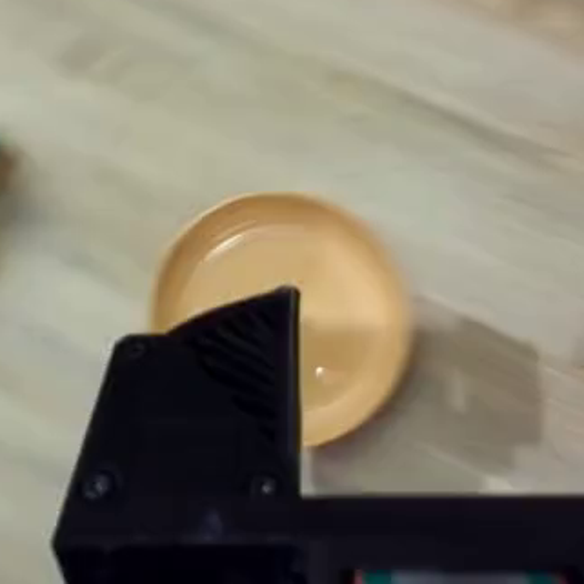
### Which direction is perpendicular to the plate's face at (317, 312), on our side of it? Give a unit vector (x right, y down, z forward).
(-0.10, -0.19, -0.98)

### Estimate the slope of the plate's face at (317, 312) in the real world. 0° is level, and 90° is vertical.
2 degrees.

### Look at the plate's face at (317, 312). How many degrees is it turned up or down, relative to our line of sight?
Up by 9 degrees.

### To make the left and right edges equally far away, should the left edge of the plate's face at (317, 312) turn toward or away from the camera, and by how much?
Turn it toward the camera by 4 degrees.

